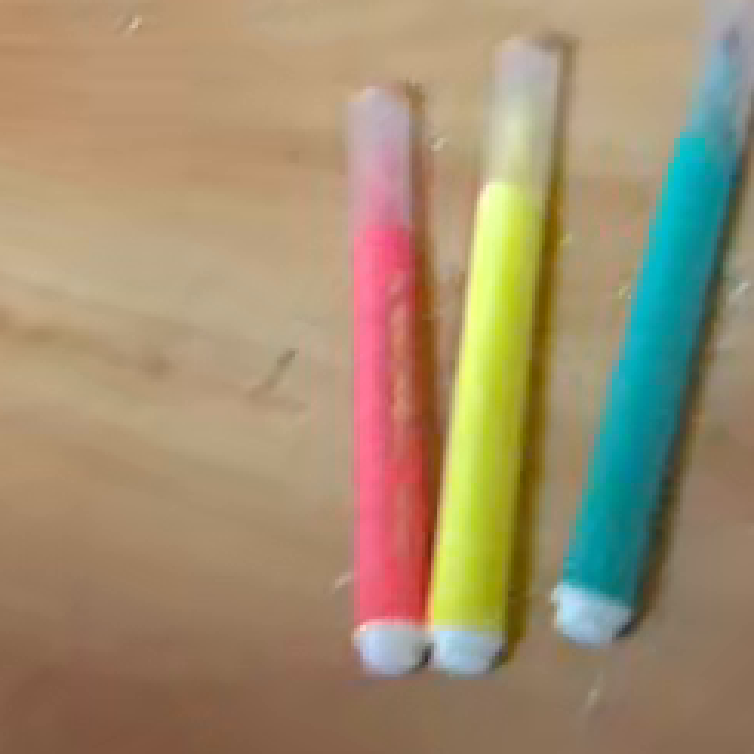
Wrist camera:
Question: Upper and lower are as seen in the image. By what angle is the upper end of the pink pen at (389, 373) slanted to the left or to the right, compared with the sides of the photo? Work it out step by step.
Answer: Ends: upper (382, 87); lower (397, 672)
Result: left by 2°

